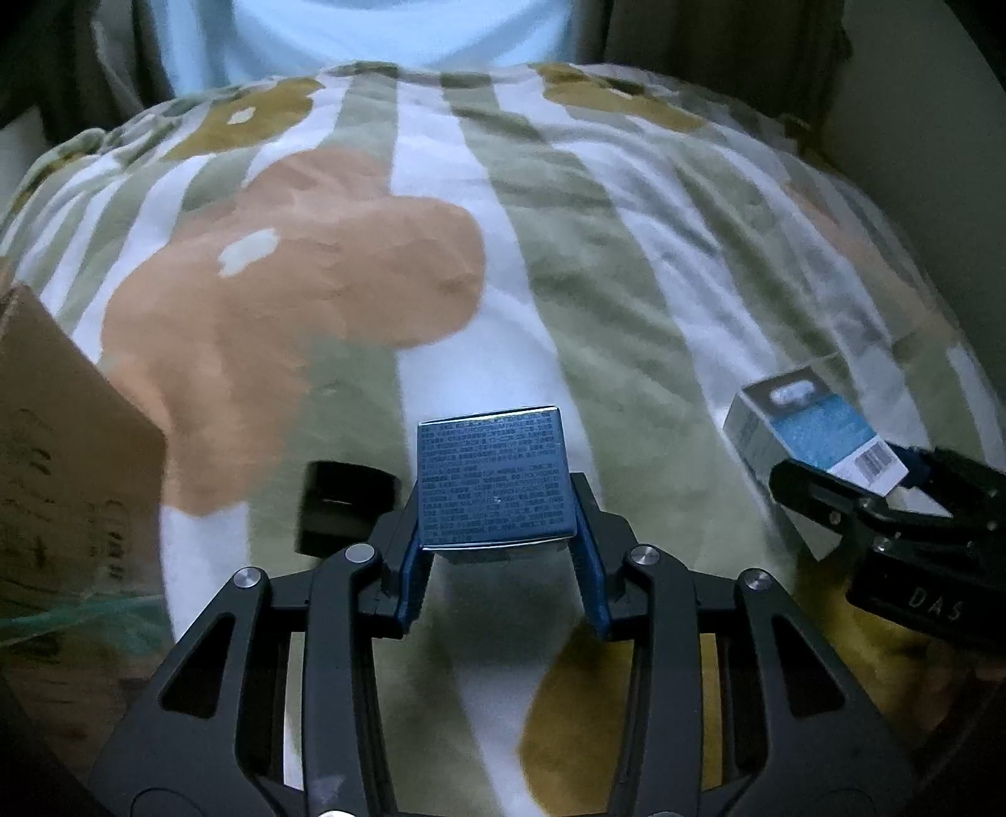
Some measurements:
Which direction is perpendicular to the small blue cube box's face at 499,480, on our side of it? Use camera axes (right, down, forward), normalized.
(-0.06, -0.45, -0.89)

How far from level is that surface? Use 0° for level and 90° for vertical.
9 deg

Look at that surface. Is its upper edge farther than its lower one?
Yes

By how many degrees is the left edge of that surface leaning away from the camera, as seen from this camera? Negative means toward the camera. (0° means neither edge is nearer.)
4

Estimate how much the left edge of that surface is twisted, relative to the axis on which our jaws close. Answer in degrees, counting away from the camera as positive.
5

